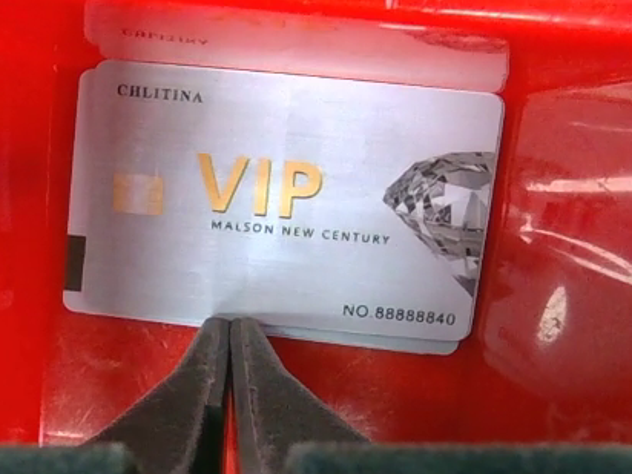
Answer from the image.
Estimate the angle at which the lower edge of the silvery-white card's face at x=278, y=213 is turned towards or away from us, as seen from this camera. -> Away from us by 8 degrees.
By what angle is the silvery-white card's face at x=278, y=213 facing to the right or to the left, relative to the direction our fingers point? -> To the left by 4 degrees.
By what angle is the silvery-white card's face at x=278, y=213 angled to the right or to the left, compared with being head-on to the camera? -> To the right by 1 degree.
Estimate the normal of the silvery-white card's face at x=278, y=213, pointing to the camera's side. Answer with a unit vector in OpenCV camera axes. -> x=0.06, y=0.17, z=-0.98
